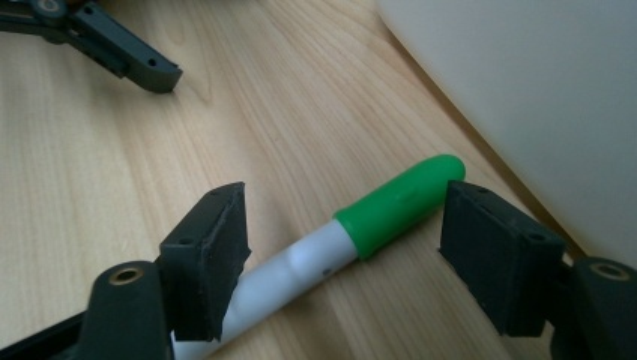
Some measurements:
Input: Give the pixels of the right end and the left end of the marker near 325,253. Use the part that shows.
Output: 461,162 and 174,352
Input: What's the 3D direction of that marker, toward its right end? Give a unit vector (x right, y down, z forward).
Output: (0.84, -0.52, 0.16)
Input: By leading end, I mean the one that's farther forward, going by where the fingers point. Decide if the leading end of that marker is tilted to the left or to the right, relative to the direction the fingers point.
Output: Right
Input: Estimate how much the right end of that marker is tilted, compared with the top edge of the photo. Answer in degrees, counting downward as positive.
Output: -33
